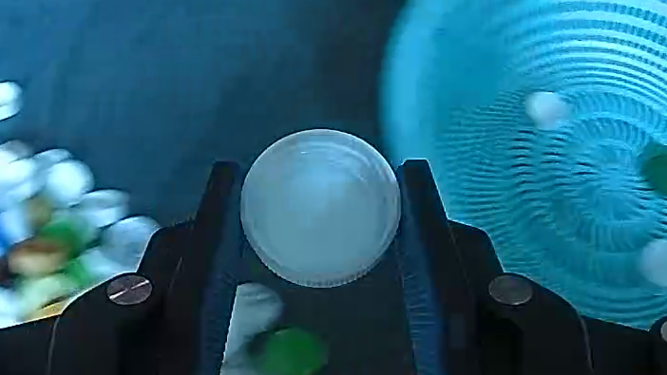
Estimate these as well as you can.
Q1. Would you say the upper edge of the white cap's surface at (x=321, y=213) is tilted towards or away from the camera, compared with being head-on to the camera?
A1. away from the camera

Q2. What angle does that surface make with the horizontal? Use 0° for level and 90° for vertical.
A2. 23 deg

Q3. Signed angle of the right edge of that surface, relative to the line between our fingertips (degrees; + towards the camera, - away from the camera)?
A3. 8

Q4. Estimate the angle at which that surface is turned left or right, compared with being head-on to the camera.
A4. 6 deg left

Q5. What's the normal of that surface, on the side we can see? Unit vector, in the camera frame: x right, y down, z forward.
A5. [-0.09, -0.27, -0.96]

